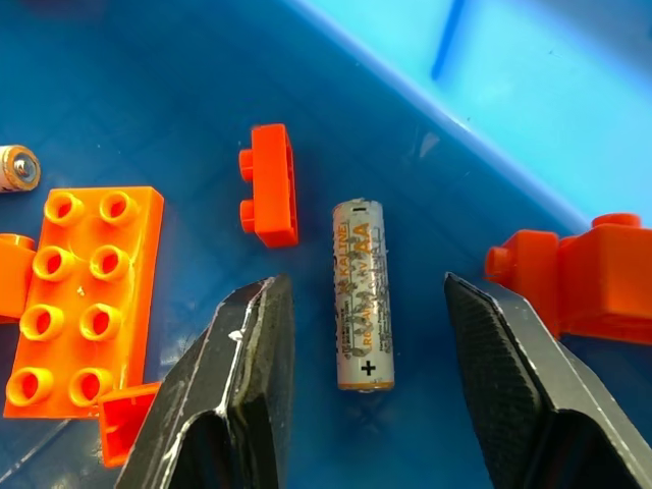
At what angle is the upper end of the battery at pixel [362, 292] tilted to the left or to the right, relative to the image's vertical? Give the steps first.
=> Ends: upper [358, 199]; lower [365, 391]
Result: to the left by 2°
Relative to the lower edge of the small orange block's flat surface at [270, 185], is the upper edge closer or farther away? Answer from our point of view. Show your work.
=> Normal (right, down, forward): (-0.04, -0.25, -0.97)
Result: farther away
